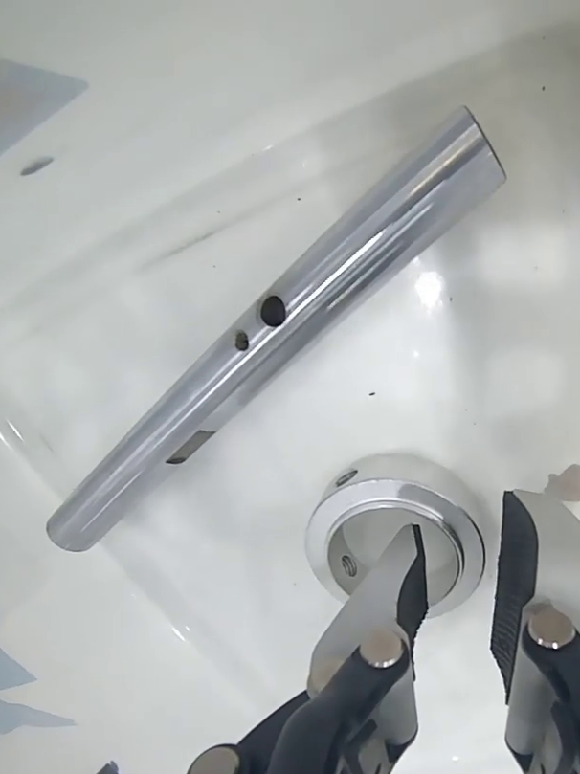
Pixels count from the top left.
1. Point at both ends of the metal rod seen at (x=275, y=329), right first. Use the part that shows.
(x=485, y=136) and (x=57, y=545)
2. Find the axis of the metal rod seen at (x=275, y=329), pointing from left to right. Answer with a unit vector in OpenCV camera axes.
(0.64, -0.60, -0.48)
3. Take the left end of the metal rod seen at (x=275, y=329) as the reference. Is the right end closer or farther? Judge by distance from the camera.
closer
